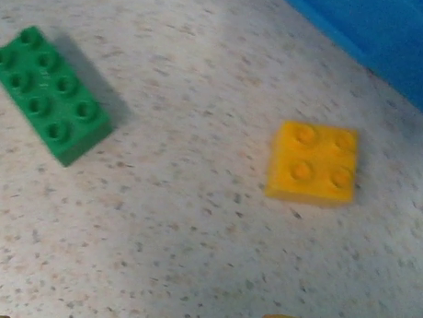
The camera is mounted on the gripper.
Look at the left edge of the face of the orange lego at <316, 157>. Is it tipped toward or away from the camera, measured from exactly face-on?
Toward the camera.
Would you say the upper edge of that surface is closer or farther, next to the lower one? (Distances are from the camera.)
Farther.
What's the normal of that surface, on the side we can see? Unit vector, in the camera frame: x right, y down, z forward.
x=0.09, y=-0.24, z=-0.97
